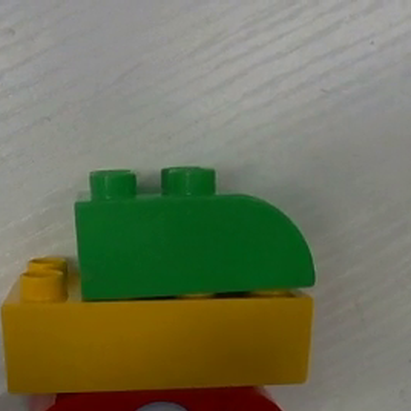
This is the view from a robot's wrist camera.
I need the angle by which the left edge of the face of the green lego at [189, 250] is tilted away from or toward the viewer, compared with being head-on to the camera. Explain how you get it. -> Normal (right, down, forward): (0.16, 0.02, -0.99)
Result: 8° toward
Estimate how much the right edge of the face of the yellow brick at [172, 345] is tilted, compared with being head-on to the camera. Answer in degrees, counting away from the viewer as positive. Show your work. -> Normal (right, down, forward): (0.17, 0.06, -0.98)
Result: 7
